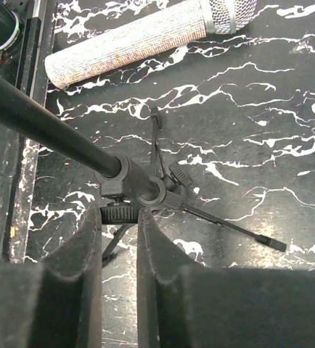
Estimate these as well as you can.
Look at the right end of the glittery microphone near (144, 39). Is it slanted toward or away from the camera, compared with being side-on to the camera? Toward
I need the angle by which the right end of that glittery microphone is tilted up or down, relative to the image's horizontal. Up by 19°
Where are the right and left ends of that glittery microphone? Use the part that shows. (256, 2) and (46, 73)
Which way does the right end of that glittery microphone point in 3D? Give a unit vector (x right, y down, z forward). x=0.96, y=-0.17, z=-0.22
